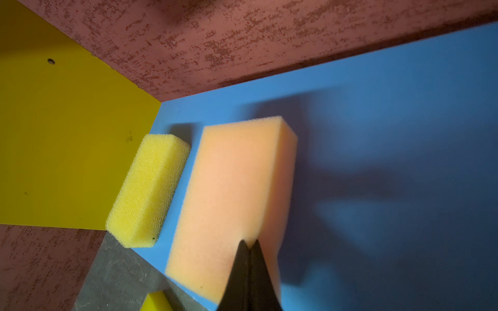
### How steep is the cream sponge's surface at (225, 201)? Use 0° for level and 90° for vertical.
2°

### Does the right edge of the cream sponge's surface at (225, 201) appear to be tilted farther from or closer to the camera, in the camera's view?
closer

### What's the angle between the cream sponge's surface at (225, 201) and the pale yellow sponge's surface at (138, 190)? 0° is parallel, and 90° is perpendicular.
2°

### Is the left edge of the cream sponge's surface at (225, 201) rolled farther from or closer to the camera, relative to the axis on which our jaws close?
farther

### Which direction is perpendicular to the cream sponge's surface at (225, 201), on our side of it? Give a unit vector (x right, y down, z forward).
[-0.53, -0.33, -0.78]

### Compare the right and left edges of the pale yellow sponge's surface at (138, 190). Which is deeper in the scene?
left

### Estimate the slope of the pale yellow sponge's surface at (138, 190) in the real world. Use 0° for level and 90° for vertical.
0°

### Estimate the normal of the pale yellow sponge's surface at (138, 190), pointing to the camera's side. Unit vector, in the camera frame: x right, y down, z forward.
[-0.51, -0.36, -0.78]

